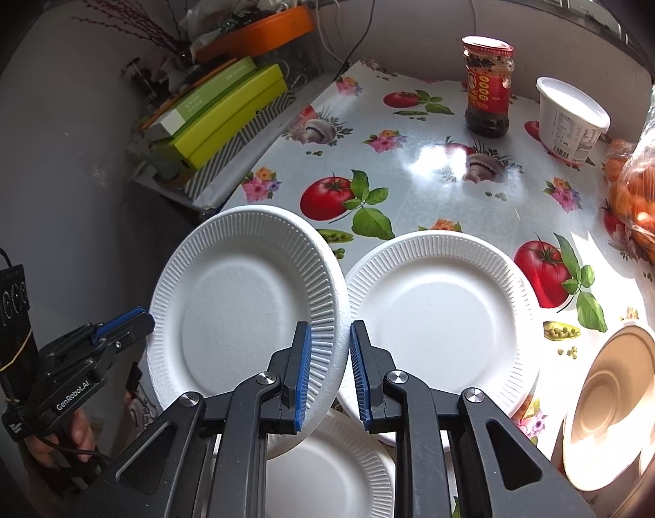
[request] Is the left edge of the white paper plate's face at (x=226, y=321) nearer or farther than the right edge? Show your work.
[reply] Normal (right, down, forward): [-0.29, -0.33, -0.90]
Result: Farther
